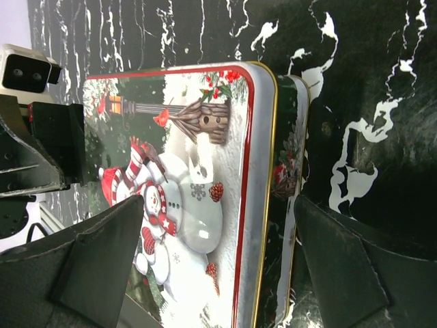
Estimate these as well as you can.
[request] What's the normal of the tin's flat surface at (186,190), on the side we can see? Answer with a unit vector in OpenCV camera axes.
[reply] (-0.68, 0.11, -0.73)
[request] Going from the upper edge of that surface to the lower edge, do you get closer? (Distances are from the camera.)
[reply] No.
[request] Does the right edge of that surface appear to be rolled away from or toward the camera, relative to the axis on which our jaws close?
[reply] Toward the camera.
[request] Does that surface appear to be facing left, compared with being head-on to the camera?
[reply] Yes.
